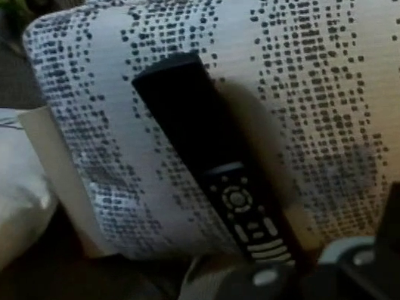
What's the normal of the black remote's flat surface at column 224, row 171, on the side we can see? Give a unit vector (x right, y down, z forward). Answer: (-0.40, 0.44, -0.80)
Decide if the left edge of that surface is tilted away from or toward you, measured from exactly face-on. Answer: away from me
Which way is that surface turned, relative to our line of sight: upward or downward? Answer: downward
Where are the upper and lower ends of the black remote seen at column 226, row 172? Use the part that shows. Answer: column 160, row 60 and column 288, row 278
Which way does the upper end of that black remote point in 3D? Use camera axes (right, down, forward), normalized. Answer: (-0.46, -0.85, -0.24)
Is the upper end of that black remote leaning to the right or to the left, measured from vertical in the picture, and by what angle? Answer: 31° to the left
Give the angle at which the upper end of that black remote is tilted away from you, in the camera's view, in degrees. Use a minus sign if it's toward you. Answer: -18
